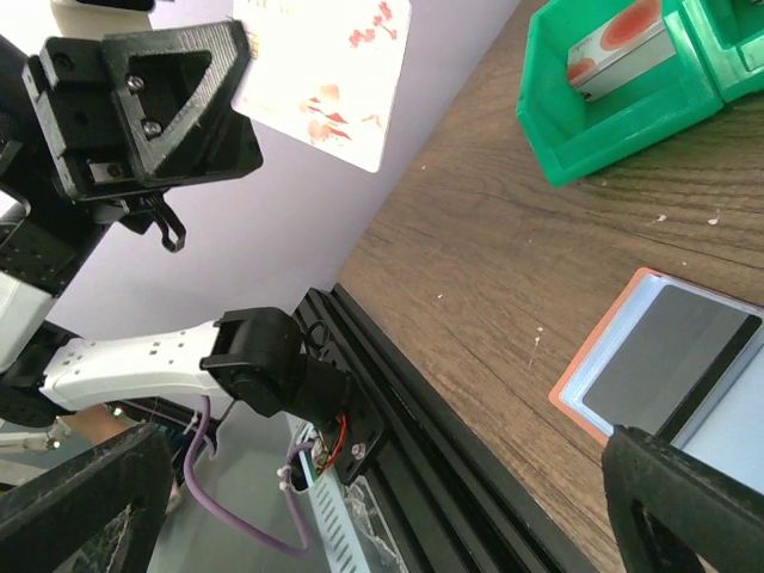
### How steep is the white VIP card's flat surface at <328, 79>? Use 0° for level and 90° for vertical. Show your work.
Normal (right, down, forward): (-0.62, 0.29, -0.73)
Up: (-0.75, -0.48, -0.45)
Result: 49 degrees.

